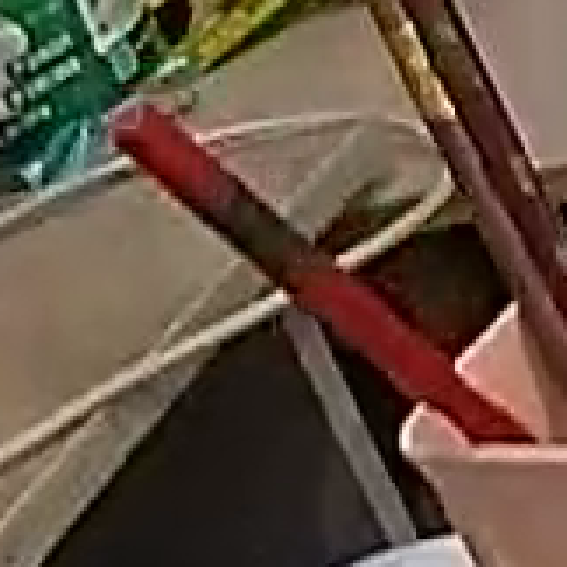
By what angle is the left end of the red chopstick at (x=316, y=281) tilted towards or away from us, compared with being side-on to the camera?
24° towards
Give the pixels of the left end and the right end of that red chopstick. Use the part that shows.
(x=118, y=111) and (x=519, y=449)
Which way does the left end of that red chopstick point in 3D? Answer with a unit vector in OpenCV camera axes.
x=-0.72, y=-0.58, z=-0.39
